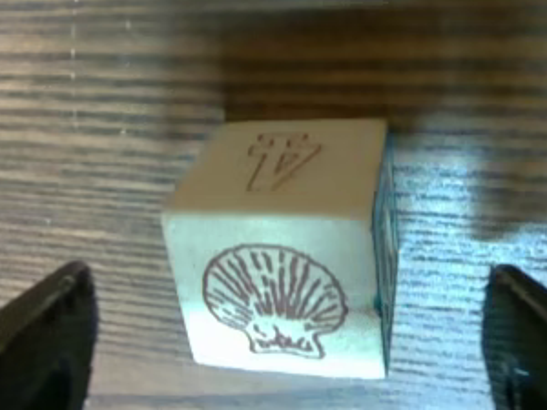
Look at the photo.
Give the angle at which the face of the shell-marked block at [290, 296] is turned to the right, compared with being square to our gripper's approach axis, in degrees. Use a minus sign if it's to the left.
-11
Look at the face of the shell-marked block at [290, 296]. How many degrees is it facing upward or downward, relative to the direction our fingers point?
2° up
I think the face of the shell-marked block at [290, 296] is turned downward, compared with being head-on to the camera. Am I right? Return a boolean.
true
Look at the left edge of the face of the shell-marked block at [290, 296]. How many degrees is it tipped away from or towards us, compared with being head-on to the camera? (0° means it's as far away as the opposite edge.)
15° away
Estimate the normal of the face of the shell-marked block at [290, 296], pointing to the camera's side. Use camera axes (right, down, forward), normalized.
x=-0.22, y=0.55, z=-0.80
